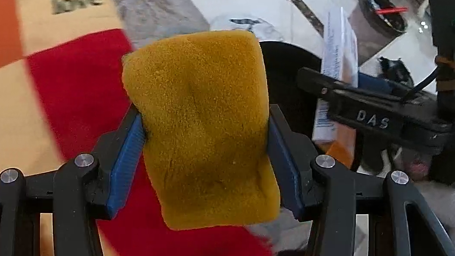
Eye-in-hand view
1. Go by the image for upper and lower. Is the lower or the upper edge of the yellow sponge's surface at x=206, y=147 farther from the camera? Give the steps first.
Normal (right, down, forward): x=0.07, y=0.34, z=-0.94
Result: Lower.
